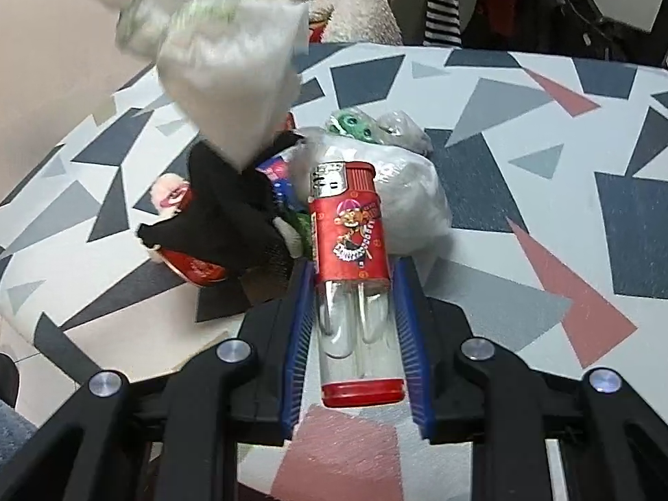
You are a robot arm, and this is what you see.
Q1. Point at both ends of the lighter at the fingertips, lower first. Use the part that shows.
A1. column 366, row 405 and column 338, row 161

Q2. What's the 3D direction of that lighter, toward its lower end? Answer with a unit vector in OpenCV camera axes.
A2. (0.08, 0.90, -0.43)

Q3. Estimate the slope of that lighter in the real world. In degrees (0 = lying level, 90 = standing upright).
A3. 16°

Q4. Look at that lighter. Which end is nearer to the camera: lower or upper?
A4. The lower end

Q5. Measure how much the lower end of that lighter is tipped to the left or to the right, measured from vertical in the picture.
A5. 7° to the right

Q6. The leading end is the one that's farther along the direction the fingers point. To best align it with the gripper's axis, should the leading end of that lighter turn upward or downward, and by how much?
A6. Turn it 39° downward

